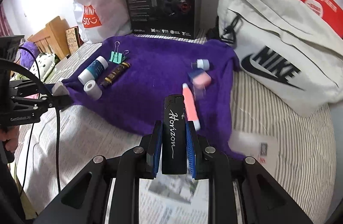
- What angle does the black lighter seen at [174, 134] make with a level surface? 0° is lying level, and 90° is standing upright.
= 0 degrees
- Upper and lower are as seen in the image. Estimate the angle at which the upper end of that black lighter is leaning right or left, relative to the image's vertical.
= left by 1 degree
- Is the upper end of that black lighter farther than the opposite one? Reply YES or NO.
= YES
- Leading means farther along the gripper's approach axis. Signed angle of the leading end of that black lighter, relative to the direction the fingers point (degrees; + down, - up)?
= -37
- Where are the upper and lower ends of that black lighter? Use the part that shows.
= [173, 94] and [174, 174]
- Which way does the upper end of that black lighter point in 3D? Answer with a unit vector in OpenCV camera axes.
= (0.00, -0.87, 0.49)
